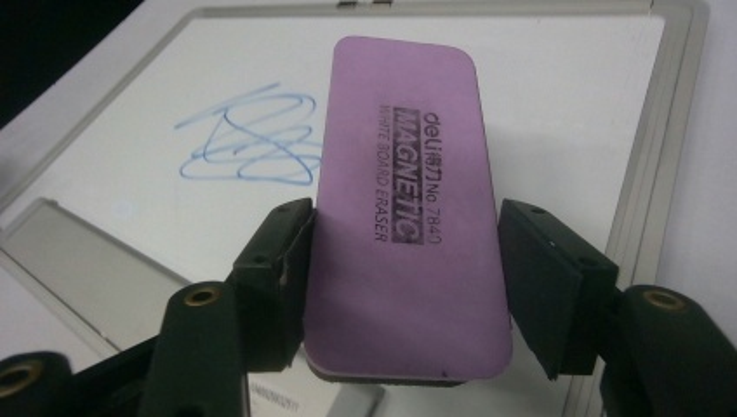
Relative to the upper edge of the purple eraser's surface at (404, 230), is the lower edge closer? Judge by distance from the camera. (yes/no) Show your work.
Normal (right, down, forward): [0.05, -0.41, -0.91]
Result: yes
